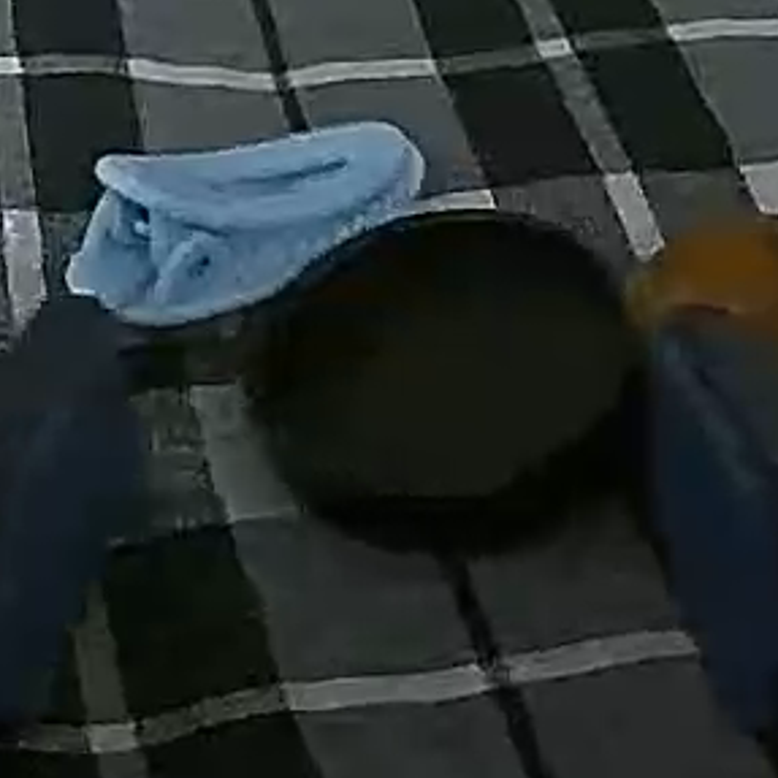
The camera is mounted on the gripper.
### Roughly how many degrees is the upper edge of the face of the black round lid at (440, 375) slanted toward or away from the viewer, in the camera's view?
36° away

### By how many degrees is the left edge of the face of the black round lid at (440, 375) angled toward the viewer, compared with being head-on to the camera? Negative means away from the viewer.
3

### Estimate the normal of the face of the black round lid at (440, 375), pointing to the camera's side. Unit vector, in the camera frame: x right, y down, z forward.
[0.02, -0.59, -0.81]

